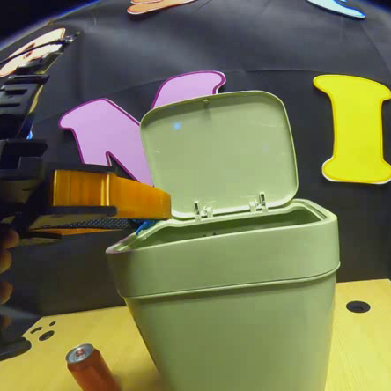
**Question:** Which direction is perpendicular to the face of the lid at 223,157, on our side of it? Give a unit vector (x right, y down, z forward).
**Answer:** x=-0.20, y=0.09, z=-0.98

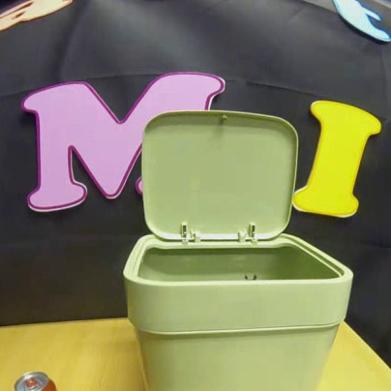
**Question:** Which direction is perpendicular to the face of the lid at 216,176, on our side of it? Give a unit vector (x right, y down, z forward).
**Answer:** x=0.09, y=0.07, z=-0.99

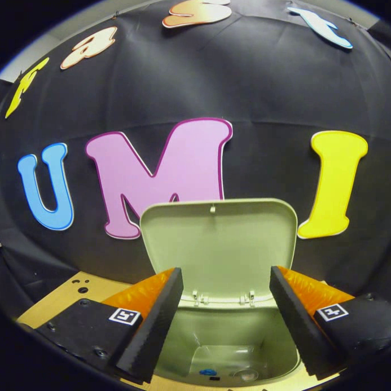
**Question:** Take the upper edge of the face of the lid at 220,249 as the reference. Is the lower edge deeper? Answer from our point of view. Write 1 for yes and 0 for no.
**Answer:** 1

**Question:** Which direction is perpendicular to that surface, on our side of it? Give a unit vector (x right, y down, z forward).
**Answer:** x=-0.20, y=0.24, z=-0.95

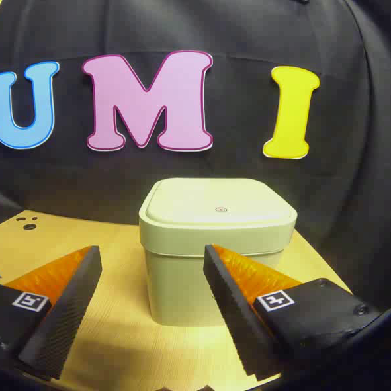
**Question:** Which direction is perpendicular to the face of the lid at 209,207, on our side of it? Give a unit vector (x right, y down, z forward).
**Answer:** x=0.04, y=-0.93, z=-0.36

